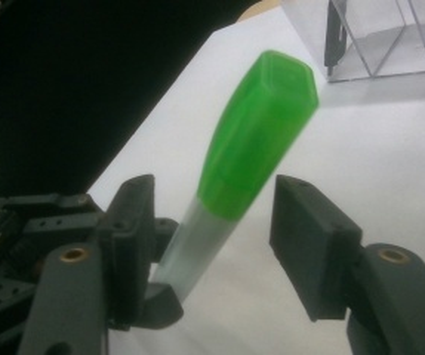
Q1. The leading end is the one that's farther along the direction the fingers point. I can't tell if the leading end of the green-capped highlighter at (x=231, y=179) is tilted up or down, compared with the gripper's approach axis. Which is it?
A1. Down.

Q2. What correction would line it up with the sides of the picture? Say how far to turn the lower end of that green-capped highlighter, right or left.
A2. Turn it 28 deg right.

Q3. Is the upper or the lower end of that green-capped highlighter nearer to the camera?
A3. The upper end.

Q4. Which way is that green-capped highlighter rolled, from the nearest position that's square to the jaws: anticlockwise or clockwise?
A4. Clockwise.

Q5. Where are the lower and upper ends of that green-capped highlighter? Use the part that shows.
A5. (x=169, y=294) and (x=296, y=59)

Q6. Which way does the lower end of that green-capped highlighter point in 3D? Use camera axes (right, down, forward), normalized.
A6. x=-0.33, y=0.70, z=0.63

